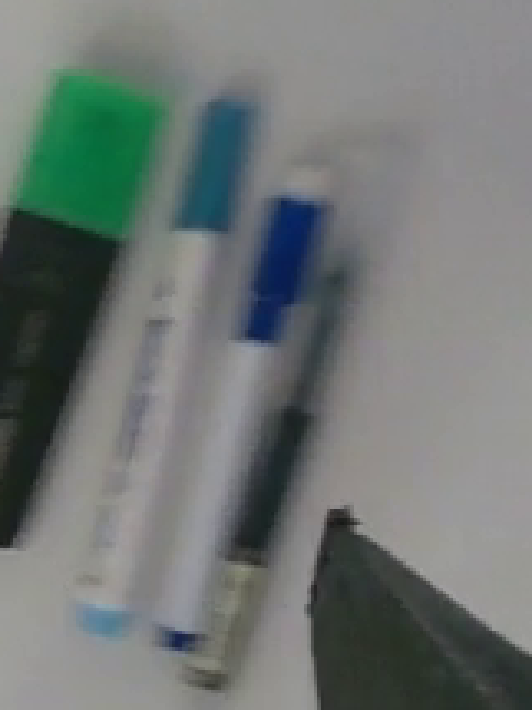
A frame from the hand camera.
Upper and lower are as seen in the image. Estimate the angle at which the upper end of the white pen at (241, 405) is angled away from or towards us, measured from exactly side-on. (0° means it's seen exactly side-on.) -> away by 1 degree
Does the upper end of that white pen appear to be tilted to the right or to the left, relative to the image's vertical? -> right
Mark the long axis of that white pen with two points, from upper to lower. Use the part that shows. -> (314, 158) and (168, 649)
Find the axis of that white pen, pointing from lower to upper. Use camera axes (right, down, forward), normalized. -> x=0.28, y=-0.96, z=0.05
